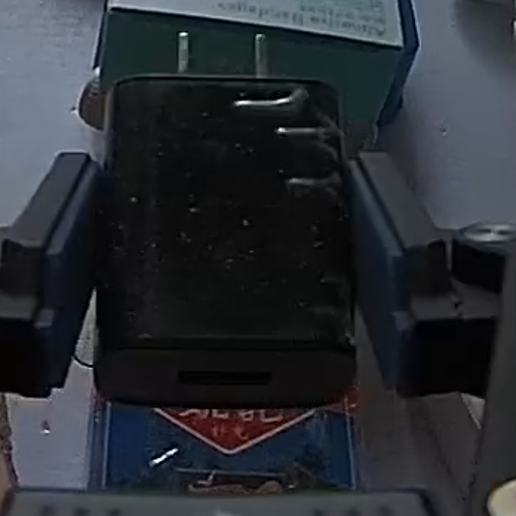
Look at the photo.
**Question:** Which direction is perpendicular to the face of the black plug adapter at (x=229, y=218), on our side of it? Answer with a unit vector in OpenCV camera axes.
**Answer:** [0.02, -0.51, -0.86]

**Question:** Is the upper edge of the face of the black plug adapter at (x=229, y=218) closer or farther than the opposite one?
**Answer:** Farther.

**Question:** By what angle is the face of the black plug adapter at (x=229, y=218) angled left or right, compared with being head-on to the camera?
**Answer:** 0 degrees.

